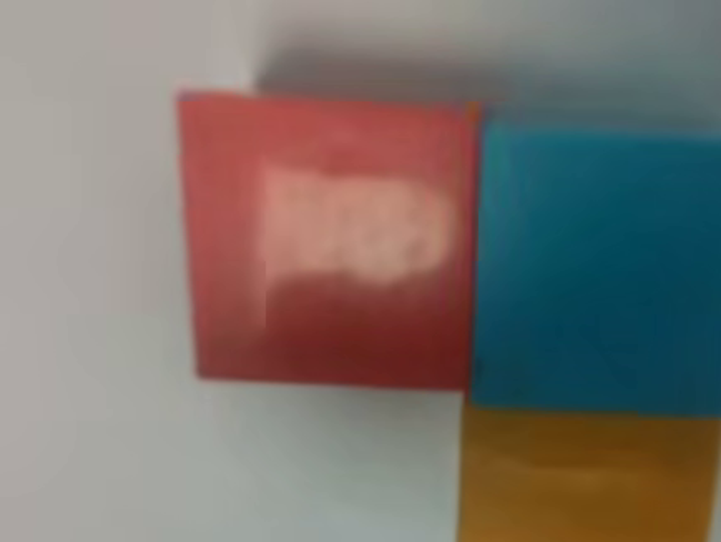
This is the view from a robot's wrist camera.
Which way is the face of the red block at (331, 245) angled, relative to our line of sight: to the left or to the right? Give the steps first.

Normal (right, down, forward): [-0.17, 0.16, -0.97]
Result: To the left.

